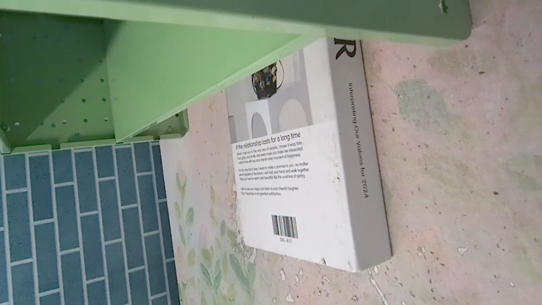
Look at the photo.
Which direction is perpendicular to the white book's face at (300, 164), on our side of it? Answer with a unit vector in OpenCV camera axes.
(-0.81, 0.10, -0.58)
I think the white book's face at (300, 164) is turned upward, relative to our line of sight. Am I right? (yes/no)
no
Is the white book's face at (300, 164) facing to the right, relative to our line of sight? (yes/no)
no
